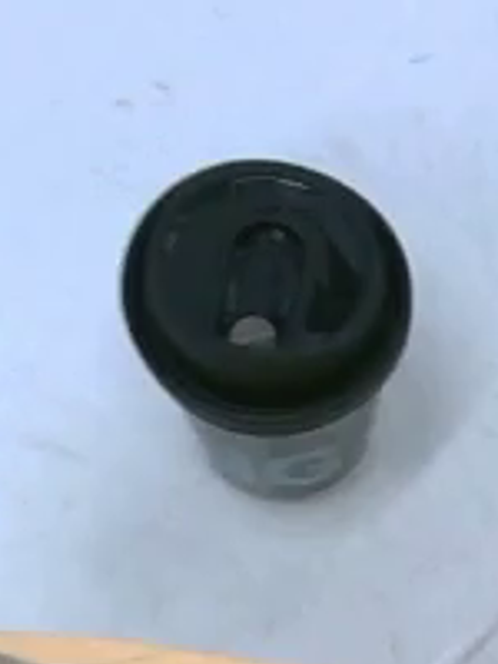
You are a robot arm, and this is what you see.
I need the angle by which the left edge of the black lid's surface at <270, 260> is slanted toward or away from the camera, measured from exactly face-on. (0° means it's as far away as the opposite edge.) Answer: Away from the camera by 3 deg.
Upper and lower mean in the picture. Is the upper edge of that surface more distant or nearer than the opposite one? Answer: More distant.
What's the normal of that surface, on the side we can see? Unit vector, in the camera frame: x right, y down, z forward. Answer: [-0.06, -0.45, -0.89]
